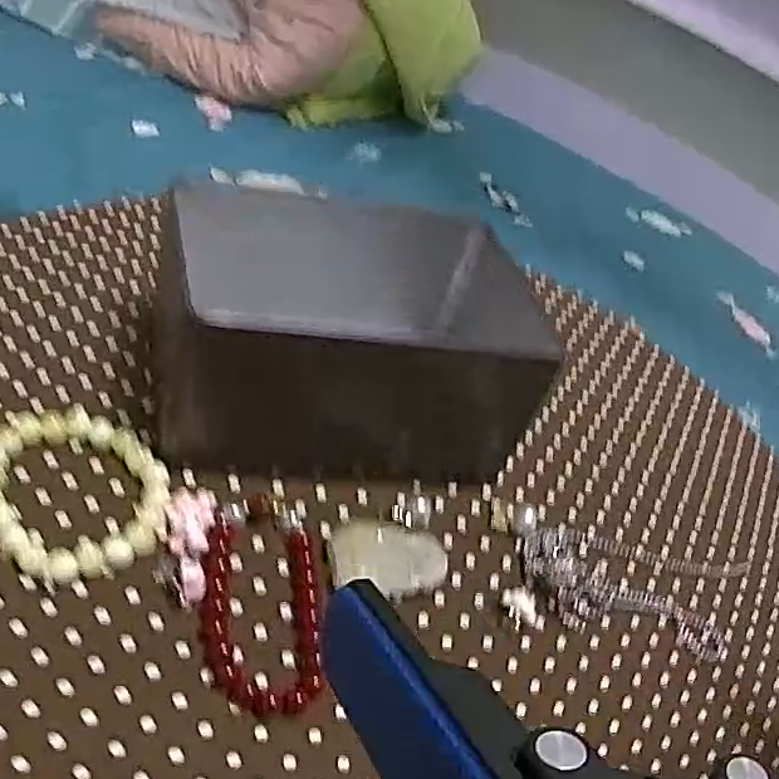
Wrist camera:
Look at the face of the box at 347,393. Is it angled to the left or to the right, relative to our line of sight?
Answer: to the right
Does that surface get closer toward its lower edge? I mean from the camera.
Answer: nope
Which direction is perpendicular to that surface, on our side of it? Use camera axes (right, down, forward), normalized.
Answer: x=0.26, y=0.67, z=-0.69
